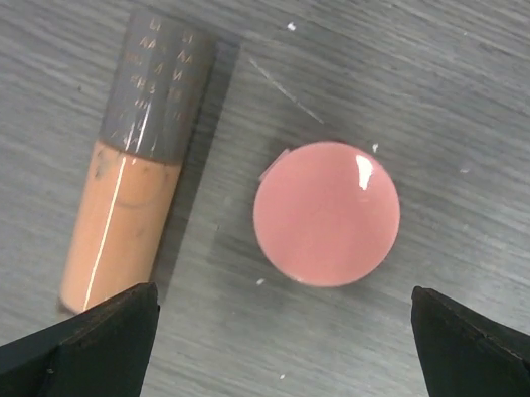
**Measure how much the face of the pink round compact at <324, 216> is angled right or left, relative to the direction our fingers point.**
Left by 4°

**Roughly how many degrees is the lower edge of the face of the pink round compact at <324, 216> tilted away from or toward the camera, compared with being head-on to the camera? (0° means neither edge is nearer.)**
Away from the camera by 9°

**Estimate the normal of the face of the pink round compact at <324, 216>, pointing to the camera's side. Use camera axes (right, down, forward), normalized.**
(-0.11, 0.12, -0.99)

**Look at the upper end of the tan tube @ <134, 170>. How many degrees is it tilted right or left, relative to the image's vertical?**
Right by 13°

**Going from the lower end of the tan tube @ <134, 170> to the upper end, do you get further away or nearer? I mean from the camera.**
Nearer

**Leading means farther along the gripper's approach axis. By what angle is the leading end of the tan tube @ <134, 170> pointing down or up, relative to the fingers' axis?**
Up by 55°

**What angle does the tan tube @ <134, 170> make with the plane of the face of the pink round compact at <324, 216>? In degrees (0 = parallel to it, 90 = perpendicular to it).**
1°

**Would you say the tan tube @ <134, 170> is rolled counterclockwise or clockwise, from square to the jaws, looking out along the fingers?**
Clockwise

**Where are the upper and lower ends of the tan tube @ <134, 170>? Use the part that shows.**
<169, 16> and <100, 317>

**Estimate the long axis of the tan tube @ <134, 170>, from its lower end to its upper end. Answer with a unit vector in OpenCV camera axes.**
(0.30, -0.94, -0.17)

